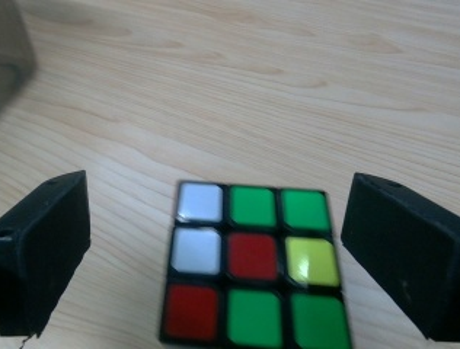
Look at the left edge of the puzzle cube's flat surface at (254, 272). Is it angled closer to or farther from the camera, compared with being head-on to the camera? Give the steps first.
Normal (right, down, forward): (0.09, -0.56, -0.82)
Result: Closer
